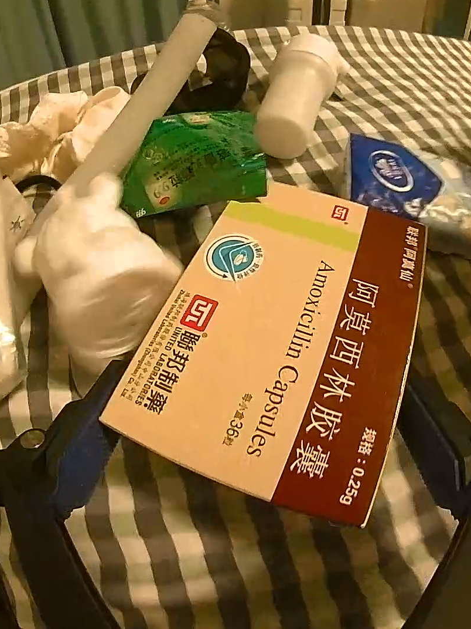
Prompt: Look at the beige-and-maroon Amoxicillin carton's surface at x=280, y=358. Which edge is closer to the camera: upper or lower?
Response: Lower

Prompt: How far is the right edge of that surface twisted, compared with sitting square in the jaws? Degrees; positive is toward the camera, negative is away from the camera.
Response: 2

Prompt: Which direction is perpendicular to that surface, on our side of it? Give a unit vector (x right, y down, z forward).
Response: [-0.08, -0.52, -0.85]

